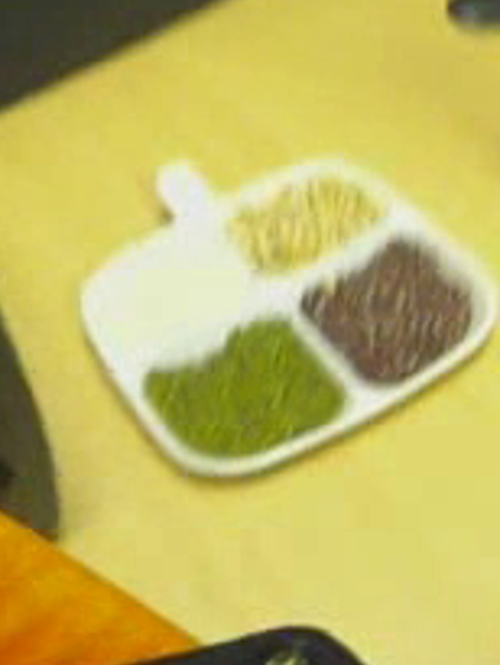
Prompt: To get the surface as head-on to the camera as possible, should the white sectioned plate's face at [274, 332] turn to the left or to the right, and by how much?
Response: turn it to the right by 4°

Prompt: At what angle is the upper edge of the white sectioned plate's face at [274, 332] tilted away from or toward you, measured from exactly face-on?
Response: away from me by 37°

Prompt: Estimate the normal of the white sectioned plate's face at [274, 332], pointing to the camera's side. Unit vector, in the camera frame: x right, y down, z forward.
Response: x=-0.07, y=-0.60, z=-0.80

